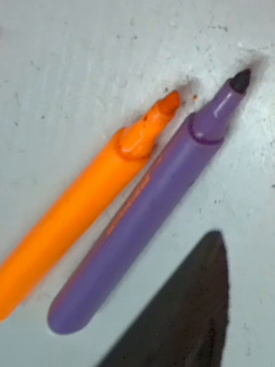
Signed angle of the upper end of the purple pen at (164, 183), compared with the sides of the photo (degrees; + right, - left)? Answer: 37
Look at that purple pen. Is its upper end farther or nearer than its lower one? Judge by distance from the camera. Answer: nearer
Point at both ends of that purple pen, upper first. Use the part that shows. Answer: (249, 69) and (54, 332)
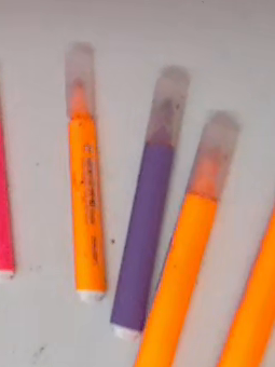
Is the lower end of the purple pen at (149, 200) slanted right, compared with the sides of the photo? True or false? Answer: false
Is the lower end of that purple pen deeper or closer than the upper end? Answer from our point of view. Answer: closer
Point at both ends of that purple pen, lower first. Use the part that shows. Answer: (124, 336) and (173, 67)
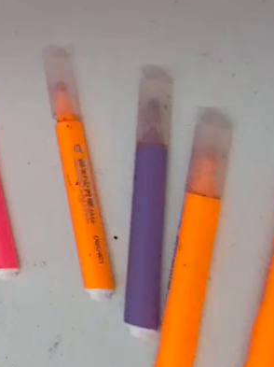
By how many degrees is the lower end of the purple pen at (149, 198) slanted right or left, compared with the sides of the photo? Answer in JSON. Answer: {"direction": "left", "degrees": 4}
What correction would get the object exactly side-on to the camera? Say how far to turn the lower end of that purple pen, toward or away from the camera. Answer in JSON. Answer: {"turn": "away", "degrees": 1}
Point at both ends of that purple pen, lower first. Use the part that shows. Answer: (139, 336) and (157, 67)
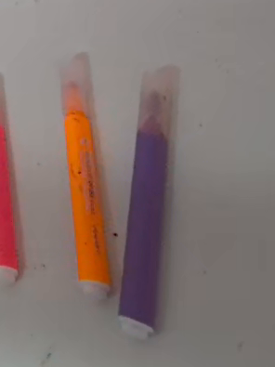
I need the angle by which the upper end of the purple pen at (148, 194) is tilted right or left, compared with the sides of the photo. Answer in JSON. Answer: {"direction": "right", "degrees": 5}
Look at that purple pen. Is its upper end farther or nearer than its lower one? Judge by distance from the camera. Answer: farther
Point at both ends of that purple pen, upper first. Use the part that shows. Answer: (160, 65) and (135, 336)
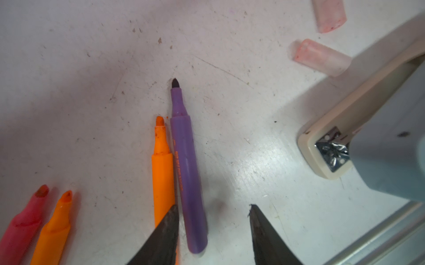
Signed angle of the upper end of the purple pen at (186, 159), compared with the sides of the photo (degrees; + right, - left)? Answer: -8
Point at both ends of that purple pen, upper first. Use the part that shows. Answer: (174, 79) and (200, 253)
